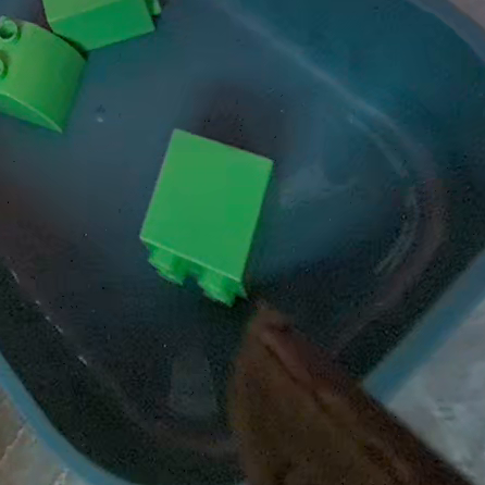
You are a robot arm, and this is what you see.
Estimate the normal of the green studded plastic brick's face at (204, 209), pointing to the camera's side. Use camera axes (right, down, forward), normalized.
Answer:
[-0.06, -0.24, -0.97]
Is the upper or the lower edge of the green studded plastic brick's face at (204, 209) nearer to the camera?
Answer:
lower
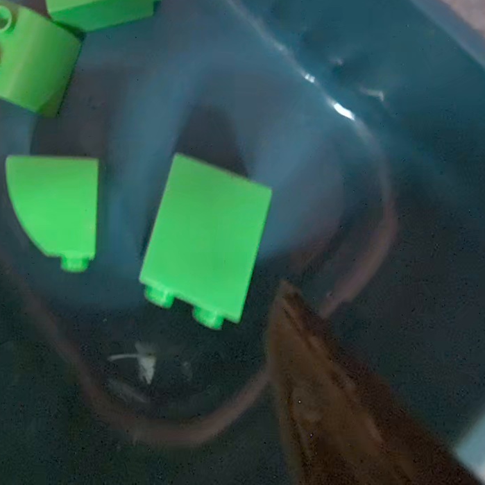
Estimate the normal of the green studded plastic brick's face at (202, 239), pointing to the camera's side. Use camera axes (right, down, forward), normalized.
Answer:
[0.18, 0.11, -0.98]
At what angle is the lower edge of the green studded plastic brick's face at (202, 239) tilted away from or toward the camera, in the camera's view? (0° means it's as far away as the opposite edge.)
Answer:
7 deg away
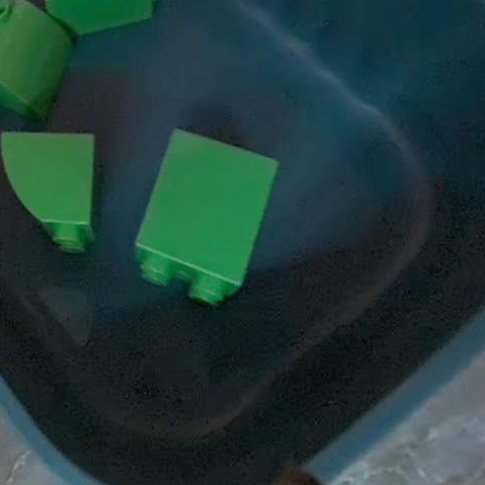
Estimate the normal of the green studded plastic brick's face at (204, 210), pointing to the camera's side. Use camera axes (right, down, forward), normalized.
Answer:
[0.15, -0.20, -0.97]
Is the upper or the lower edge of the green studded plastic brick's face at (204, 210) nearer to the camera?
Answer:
lower
